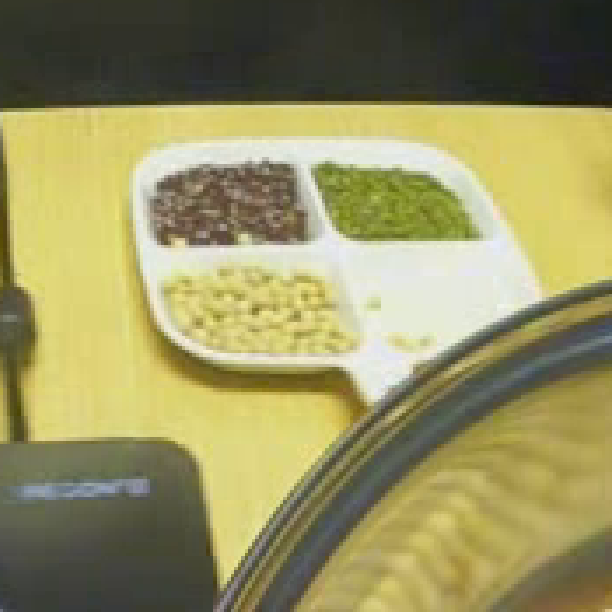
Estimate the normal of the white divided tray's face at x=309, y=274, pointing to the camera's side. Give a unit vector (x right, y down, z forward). [0.09, -0.75, -0.66]
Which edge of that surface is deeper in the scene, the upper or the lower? upper
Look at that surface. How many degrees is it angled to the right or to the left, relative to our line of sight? right by 8 deg
